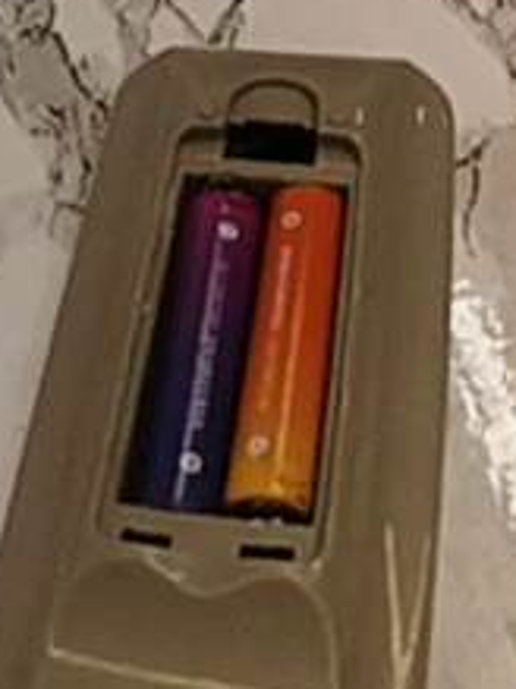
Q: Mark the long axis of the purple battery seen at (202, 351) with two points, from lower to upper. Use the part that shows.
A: (172, 511) and (232, 191)
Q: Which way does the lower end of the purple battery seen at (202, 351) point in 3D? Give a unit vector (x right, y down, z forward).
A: (-0.14, 0.87, -0.47)
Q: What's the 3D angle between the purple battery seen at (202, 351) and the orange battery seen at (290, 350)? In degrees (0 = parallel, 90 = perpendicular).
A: 1 deg.
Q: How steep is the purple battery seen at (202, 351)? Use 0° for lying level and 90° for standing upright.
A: 0 deg.
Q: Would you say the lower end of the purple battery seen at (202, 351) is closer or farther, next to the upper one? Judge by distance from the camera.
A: Closer.
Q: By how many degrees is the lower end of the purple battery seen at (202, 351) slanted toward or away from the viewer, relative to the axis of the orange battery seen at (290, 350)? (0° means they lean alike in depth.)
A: 0 deg.
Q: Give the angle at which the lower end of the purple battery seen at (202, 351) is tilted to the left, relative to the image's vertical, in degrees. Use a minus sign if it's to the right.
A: 11
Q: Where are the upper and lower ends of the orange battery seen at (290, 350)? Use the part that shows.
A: (310, 185) and (269, 515)
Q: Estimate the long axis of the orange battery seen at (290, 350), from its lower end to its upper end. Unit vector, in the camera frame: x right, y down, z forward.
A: (0.12, -0.87, 0.47)
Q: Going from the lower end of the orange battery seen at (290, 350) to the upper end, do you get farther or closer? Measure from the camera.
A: Farther.
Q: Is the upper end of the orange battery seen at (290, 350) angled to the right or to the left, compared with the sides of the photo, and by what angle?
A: 7 deg to the right.
